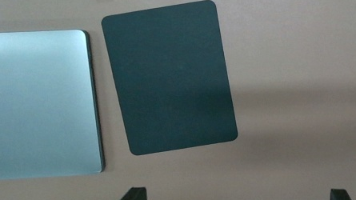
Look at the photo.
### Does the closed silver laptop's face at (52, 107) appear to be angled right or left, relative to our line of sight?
Left

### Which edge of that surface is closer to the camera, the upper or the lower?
Upper

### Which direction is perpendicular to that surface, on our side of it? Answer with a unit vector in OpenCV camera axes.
x=-0.21, y=0.21, z=-0.96

